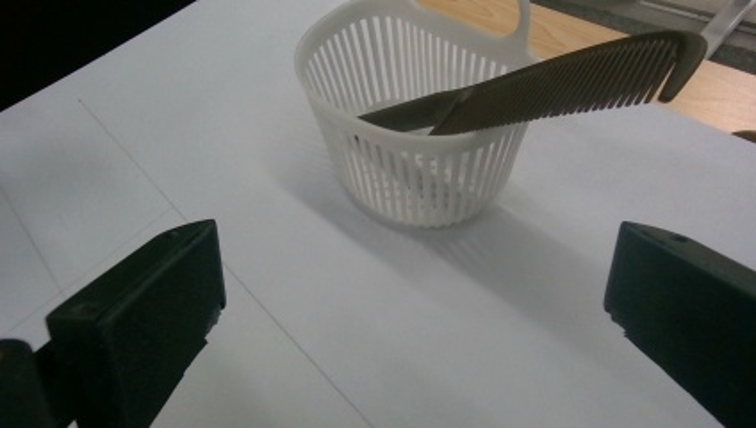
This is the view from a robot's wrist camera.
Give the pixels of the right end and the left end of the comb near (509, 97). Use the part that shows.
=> (705, 56) and (363, 128)
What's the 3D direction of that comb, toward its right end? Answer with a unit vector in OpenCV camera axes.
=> x=0.56, y=0.07, z=-0.83
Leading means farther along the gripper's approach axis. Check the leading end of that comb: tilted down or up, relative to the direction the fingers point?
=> down
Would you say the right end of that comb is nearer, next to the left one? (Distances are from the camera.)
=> yep
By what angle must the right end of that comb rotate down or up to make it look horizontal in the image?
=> turn it 12° down
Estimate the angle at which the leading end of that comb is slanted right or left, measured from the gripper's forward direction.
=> 34° left
